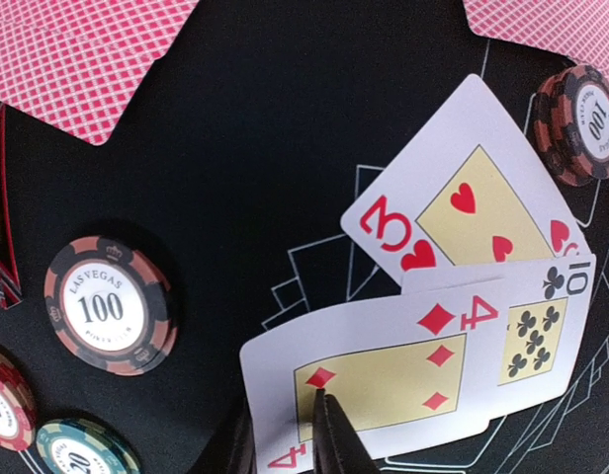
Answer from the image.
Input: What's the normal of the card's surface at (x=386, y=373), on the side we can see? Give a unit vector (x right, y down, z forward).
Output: [0.09, 0.15, -0.98]
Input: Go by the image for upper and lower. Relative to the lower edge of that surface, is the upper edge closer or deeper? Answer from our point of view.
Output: closer
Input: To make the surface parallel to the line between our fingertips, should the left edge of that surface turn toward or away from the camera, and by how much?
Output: turn it 2 degrees away from the camera
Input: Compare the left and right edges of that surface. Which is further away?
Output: the right edge
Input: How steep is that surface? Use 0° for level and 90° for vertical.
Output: 0 degrees
